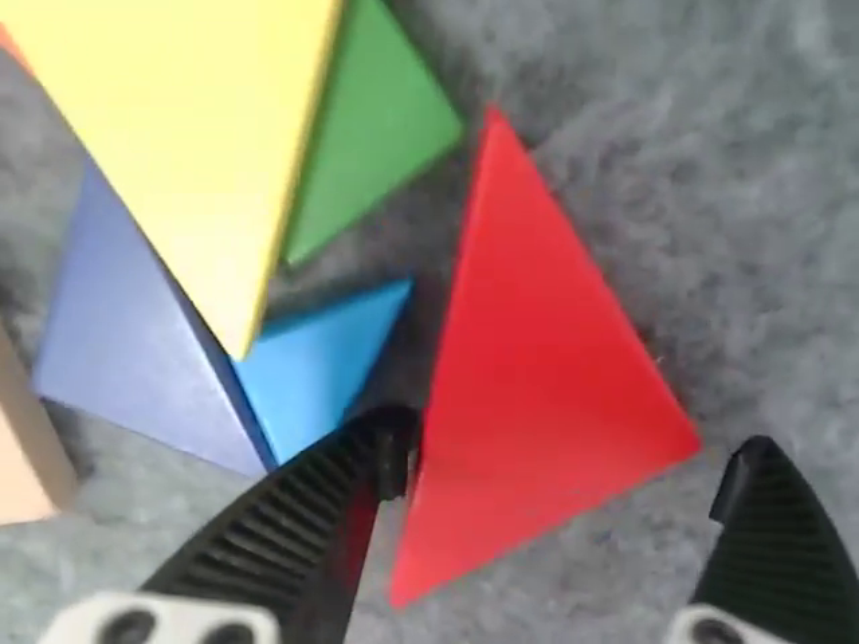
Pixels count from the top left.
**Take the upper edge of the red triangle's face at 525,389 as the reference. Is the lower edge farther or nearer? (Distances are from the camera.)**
farther

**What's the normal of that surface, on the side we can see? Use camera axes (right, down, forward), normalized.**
x=0.02, y=0.44, z=-0.90

